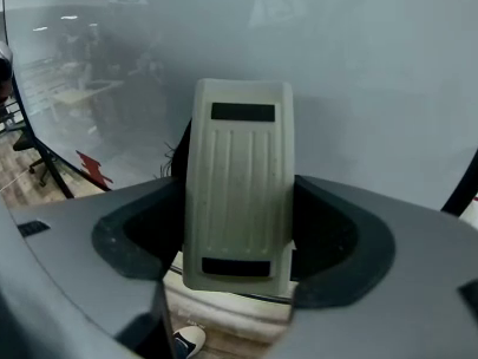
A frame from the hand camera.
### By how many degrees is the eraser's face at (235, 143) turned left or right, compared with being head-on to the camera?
left by 2°

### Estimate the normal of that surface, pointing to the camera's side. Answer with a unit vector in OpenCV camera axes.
(-0.01, 0.15, -0.99)

